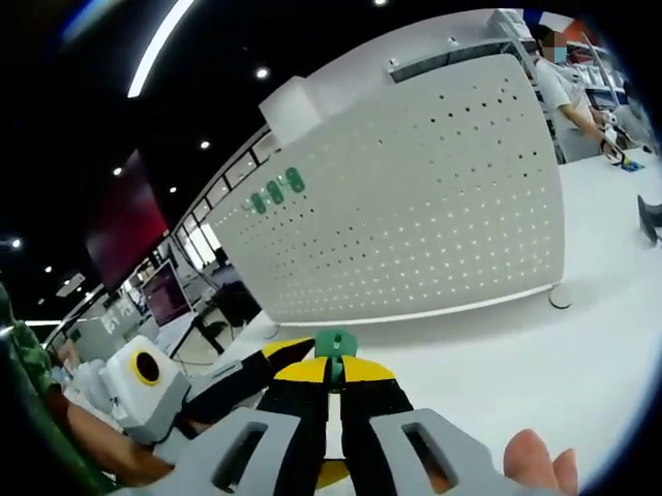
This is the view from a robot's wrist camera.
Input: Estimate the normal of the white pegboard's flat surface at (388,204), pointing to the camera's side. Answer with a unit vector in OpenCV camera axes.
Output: (-0.41, 0.47, -0.78)
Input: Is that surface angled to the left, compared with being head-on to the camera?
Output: Yes.
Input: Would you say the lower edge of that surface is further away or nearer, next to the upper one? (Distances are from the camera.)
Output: Further away.
